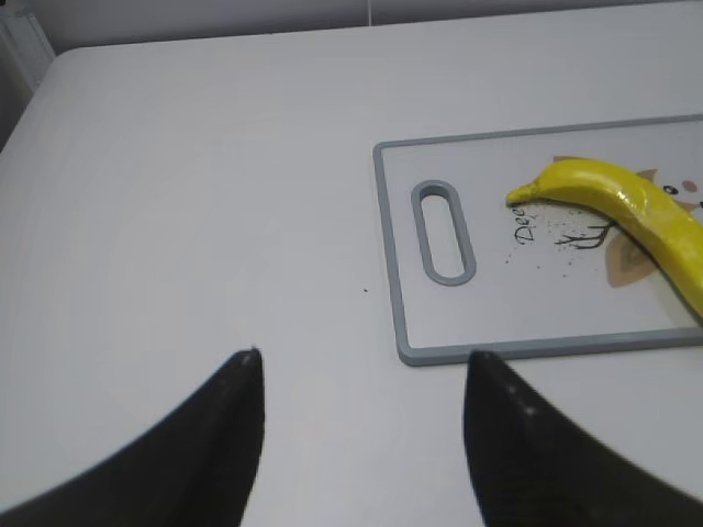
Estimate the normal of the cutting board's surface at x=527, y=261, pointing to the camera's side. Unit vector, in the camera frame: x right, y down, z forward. x=-0.08, y=-0.61, z=-0.79
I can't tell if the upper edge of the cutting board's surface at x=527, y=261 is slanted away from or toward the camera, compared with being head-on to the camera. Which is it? away
